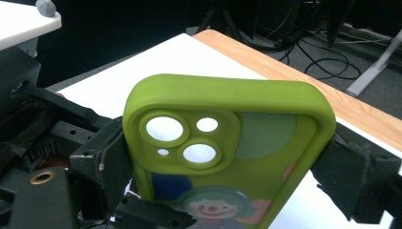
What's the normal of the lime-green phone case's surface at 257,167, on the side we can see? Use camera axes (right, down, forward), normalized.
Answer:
[0.01, 0.61, -0.79]
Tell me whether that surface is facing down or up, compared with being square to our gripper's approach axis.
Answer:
Down.
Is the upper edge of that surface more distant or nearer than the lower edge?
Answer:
Nearer.
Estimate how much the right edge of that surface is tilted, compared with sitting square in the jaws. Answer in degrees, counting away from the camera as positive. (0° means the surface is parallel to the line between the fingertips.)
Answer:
0
